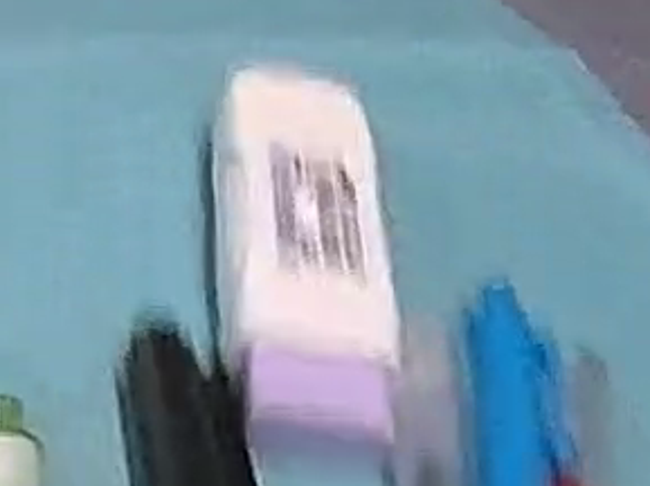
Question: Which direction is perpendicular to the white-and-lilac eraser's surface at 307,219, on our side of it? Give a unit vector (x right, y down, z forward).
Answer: (0.28, -0.73, -0.63)

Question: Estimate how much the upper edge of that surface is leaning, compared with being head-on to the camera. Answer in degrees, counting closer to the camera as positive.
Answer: -50

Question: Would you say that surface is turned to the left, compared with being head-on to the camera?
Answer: No.

